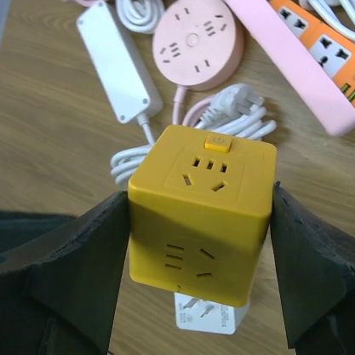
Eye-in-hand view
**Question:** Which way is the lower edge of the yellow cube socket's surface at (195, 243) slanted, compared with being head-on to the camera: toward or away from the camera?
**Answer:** away

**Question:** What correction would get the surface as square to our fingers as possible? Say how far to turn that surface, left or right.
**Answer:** turn it 12° right

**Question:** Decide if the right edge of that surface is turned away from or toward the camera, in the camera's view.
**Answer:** toward

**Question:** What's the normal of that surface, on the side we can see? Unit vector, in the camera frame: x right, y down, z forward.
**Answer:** [-0.28, 0.55, -0.79]

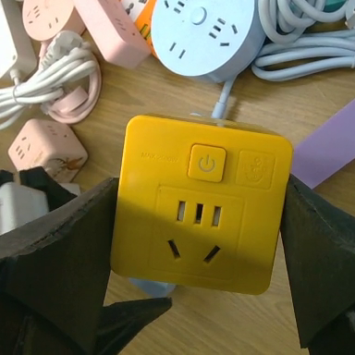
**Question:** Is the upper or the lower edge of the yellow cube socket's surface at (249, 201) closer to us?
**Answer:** upper

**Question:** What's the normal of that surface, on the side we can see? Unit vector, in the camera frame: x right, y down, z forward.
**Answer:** [-0.10, 0.15, -0.98]

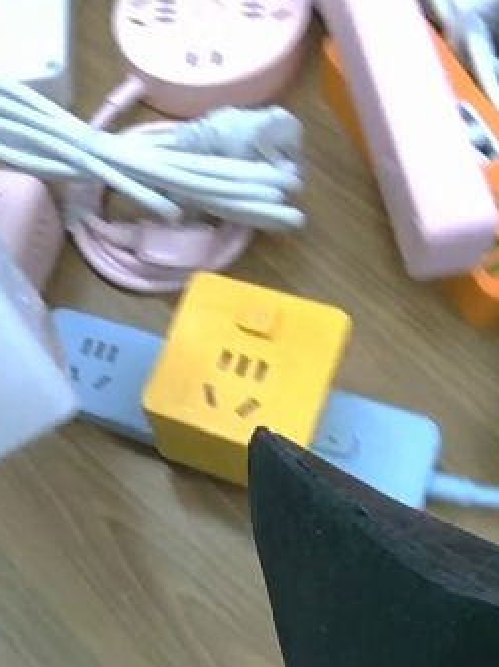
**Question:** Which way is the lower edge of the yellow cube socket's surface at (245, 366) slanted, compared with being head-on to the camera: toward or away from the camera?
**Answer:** toward

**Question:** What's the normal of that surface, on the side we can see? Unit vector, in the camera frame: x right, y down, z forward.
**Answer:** [-0.01, -0.40, -0.92]

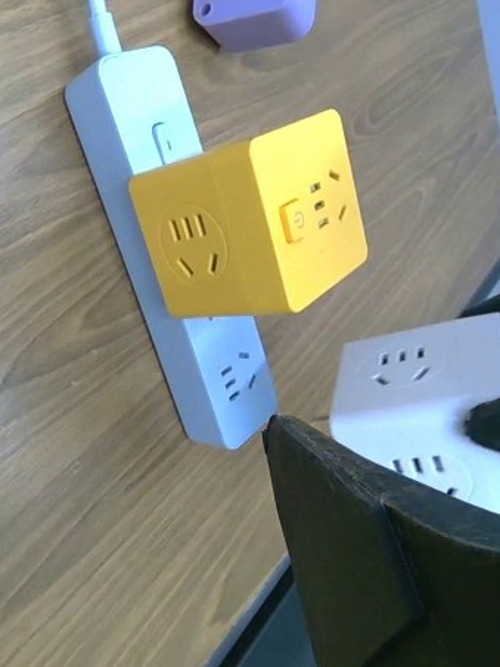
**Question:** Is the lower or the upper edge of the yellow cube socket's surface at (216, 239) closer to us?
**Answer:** upper

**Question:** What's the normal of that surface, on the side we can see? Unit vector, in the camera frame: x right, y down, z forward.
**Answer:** [-0.56, 0.42, -0.72]

